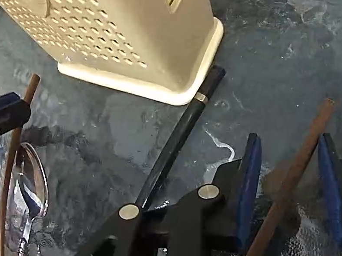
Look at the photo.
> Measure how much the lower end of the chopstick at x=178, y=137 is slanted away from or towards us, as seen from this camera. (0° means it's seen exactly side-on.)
2° towards
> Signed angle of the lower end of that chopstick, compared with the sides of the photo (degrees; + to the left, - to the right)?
29
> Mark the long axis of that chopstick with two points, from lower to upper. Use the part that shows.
x=141, y=208 and x=220, y=67
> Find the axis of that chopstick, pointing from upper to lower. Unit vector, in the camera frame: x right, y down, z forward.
[-0.52, 0.86, -0.04]
